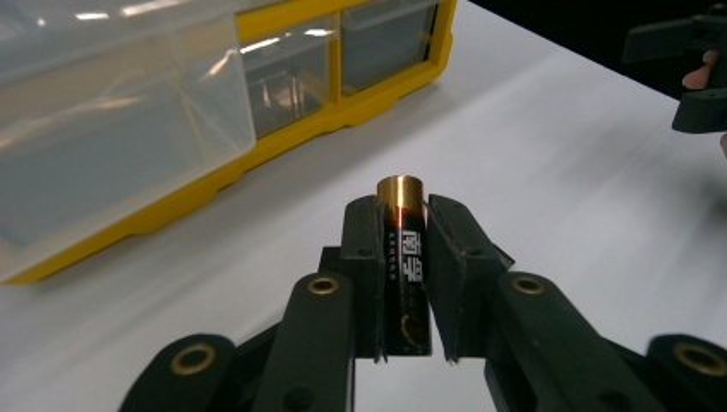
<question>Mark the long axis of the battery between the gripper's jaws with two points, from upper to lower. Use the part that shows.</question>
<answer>(401, 175) and (408, 354)</answer>
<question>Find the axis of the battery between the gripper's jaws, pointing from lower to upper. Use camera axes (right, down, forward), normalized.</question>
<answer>x=-0.01, y=-0.97, z=0.26</answer>
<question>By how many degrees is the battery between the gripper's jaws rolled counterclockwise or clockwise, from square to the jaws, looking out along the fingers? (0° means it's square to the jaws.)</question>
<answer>1° counterclockwise</answer>
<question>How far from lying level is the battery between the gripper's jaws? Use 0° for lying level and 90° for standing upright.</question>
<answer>23°</answer>
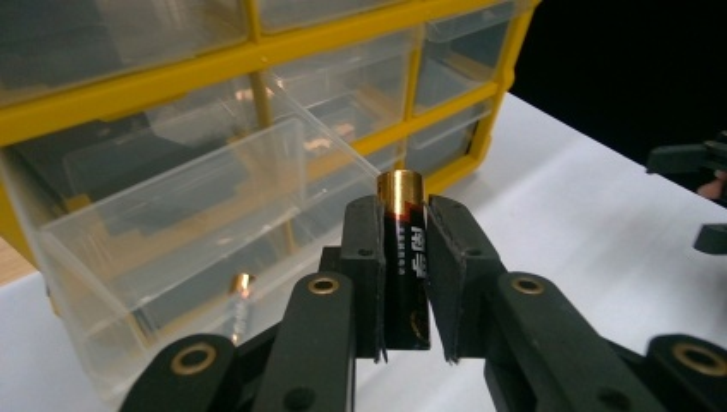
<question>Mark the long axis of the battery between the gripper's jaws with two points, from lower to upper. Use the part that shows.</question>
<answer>(407, 349) and (402, 170)</answer>
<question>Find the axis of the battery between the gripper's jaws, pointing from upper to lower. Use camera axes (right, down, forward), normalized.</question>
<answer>x=-0.01, y=0.93, z=-0.36</answer>
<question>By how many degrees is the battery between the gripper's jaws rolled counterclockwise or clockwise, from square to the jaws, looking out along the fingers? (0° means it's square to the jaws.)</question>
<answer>0°</answer>
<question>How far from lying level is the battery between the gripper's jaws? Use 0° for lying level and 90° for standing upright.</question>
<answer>21°</answer>
